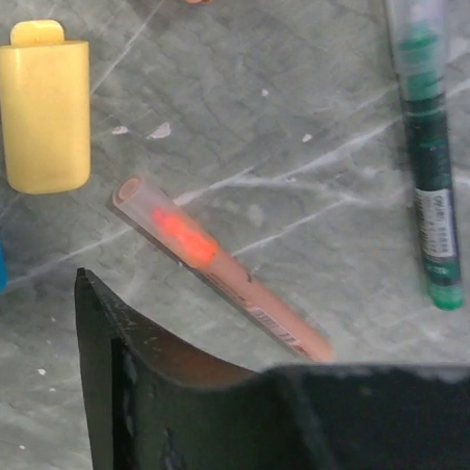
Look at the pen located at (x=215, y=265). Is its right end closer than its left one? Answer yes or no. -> no
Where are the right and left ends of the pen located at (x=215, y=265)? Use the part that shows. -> (x=327, y=364) and (x=122, y=183)
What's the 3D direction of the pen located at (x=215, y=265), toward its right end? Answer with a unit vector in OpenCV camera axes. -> (0.55, 0.56, 0.62)
